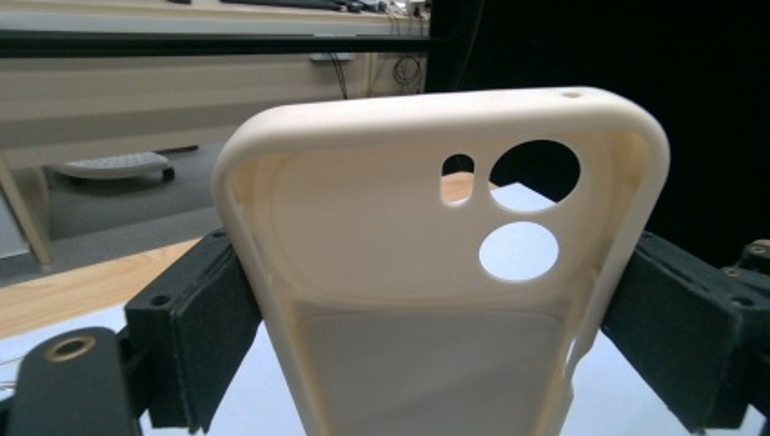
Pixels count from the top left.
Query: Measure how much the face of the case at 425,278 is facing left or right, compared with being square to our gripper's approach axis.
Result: 1° right.
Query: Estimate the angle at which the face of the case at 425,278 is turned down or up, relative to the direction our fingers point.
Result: 12° down.
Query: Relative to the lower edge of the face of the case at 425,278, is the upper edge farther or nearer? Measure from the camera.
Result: Nearer.
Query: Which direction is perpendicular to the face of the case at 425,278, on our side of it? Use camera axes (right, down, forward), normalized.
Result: [0.01, 0.50, -0.87]
